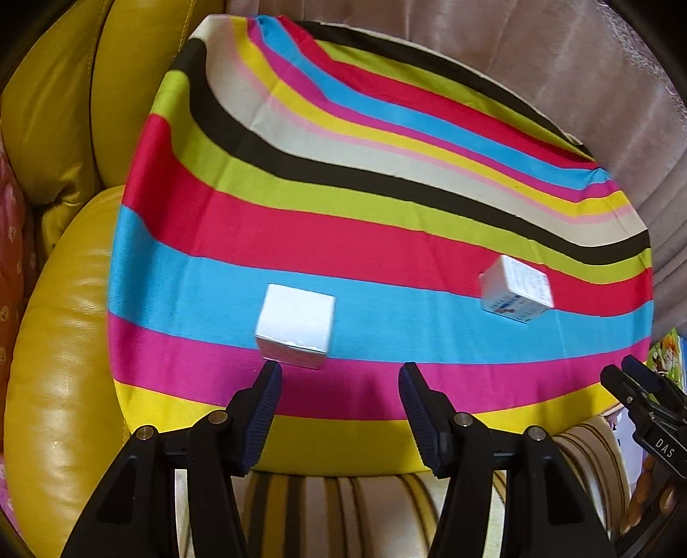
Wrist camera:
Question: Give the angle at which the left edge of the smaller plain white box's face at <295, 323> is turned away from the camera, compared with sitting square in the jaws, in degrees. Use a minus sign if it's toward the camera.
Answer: -10

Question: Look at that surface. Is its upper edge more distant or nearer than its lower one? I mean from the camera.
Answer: More distant

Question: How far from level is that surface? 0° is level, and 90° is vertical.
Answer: 2 deg

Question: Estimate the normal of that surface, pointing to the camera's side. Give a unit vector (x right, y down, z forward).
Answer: [0.20, -0.48, -0.86]

